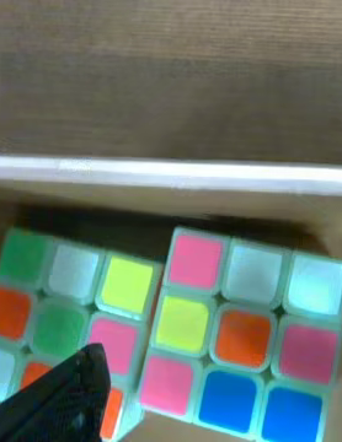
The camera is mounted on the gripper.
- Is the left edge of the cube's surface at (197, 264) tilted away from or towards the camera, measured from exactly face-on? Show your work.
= Normal (right, down, forward): [-0.30, -0.11, -0.95]
Result: away
